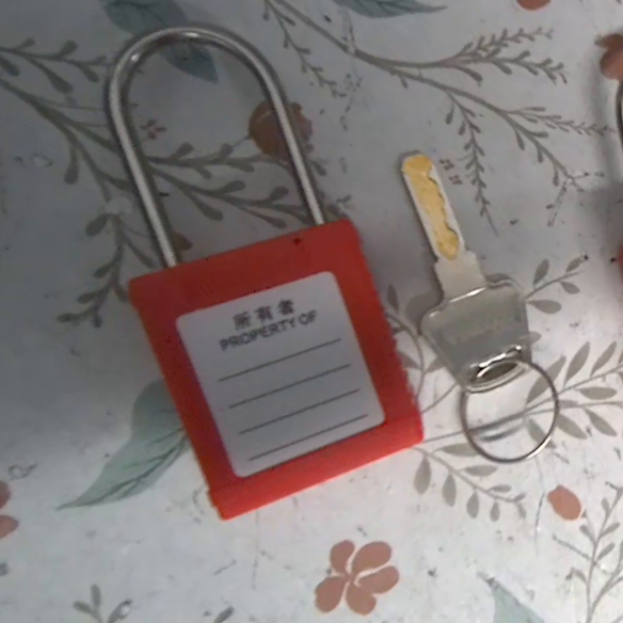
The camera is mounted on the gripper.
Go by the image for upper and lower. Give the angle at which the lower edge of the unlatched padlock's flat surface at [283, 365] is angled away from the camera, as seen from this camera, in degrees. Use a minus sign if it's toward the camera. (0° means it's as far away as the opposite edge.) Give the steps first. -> Normal (right, down, forward): [-0.10, 0.06, -0.99]
Result: 7
